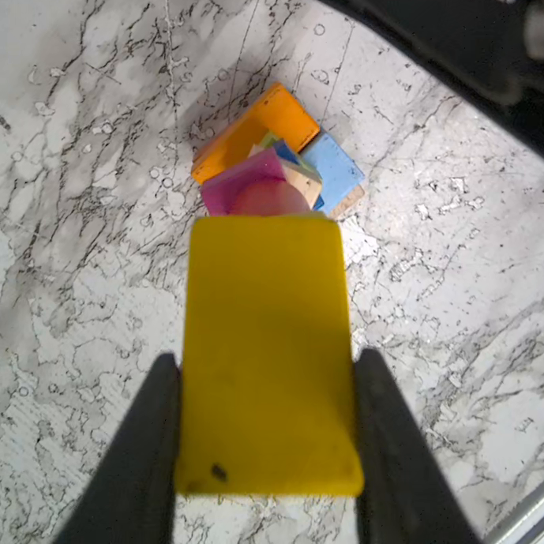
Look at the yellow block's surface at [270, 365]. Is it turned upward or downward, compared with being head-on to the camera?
Upward
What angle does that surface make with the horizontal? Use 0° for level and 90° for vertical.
45°
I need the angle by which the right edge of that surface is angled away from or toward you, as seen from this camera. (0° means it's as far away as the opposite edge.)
Away from me by 1°
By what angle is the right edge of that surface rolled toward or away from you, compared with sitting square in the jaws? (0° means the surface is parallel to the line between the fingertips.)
Toward me by 1°
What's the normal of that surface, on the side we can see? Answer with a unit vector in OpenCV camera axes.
x=0.02, y=-0.31, z=-0.95
